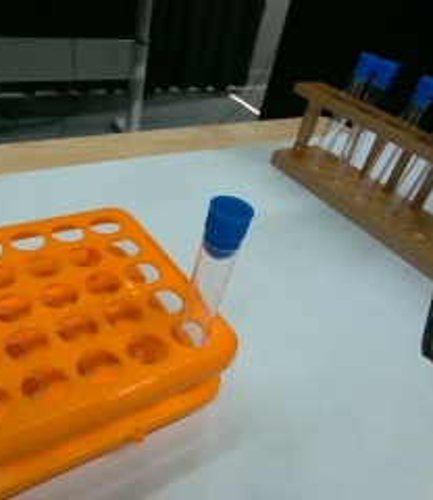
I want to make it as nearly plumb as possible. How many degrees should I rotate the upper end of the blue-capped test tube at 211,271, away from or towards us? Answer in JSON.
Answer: {"turn": "away", "degrees": 2}
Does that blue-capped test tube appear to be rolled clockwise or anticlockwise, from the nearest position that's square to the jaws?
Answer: clockwise
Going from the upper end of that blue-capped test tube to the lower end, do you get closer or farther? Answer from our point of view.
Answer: farther
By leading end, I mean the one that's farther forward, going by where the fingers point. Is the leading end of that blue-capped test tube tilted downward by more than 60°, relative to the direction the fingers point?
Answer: yes
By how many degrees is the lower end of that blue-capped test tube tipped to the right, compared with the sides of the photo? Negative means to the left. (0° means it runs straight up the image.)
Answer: -17
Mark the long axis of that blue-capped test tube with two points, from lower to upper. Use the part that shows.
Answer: 188,345 and 234,197
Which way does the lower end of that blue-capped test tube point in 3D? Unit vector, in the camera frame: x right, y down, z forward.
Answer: x=-0.23, y=0.76, z=0.61
